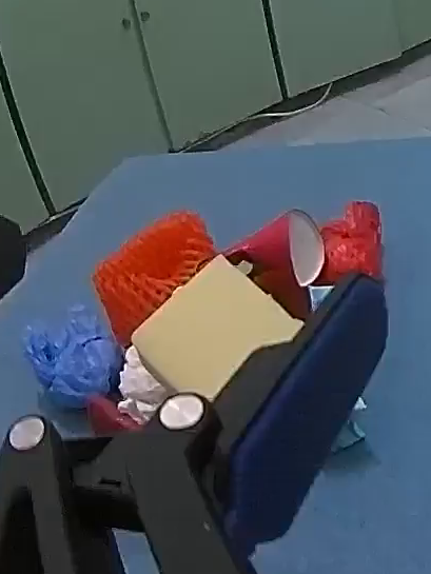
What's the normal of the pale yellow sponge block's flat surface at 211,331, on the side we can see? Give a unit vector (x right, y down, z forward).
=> x=-0.14, y=-0.51, z=-0.85
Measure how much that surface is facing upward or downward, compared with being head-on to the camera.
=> Up by 27°
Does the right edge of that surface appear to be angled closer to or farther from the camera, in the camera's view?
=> Closer
